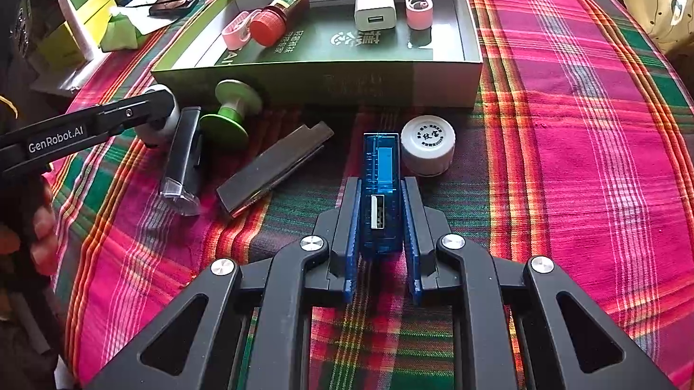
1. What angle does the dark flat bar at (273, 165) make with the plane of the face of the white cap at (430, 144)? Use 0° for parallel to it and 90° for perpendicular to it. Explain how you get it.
Ends: left (220, 206); right (328, 124)
Axis, right to left (right, down, forward): [-0.76, 0.64, -0.14]
Other normal: [-0.19, -0.40, -0.90]
Result: 1 degree.
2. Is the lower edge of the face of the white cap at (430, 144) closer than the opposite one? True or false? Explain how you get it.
Normal (right, down, forward): [-0.19, -0.40, -0.90]
Result: True.
